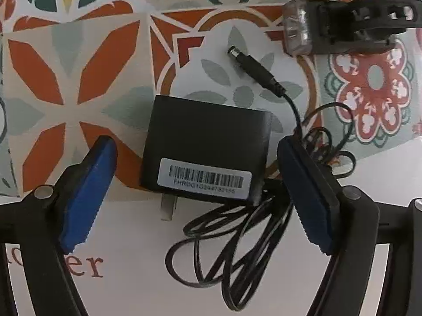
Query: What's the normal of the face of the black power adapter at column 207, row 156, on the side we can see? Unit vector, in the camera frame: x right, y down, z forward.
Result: x=0.04, y=0.07, z=-1.00
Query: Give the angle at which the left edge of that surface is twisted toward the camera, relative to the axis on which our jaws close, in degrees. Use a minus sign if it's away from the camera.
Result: -2
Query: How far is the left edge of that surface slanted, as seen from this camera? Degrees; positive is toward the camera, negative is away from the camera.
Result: 1
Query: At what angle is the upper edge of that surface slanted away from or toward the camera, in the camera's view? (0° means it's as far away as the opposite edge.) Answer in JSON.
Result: {"direction": "toward", "degrees": 3}
